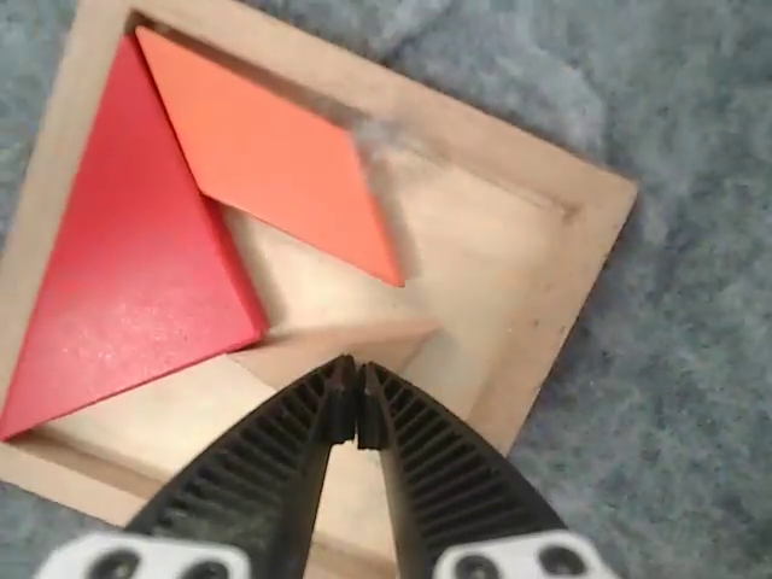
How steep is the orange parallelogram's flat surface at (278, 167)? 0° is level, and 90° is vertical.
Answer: 3 deg
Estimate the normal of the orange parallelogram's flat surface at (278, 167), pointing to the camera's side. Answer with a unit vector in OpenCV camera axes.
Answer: (-0.06, 0.20, -0.98)
